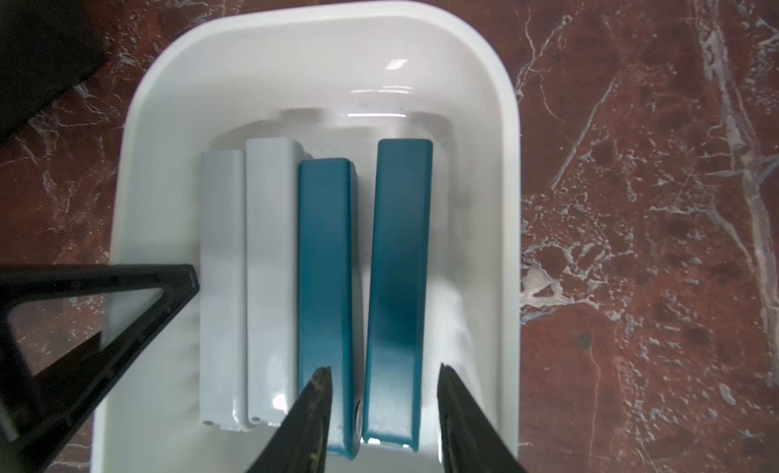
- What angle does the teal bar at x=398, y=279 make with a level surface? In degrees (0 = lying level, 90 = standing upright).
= 0 degrees.
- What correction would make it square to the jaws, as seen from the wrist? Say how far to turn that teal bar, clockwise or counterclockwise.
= Turn it CCW by 3 degrees.
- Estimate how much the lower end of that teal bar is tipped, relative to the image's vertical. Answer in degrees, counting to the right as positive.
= -3
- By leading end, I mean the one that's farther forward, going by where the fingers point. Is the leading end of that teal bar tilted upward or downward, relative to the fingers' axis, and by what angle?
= Up by 61 degrees.
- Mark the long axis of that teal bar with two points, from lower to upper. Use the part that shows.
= x=389, y=447 and x=405, y=138
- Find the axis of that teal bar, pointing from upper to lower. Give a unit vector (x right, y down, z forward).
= [-0.06, 1.00, -0.02]
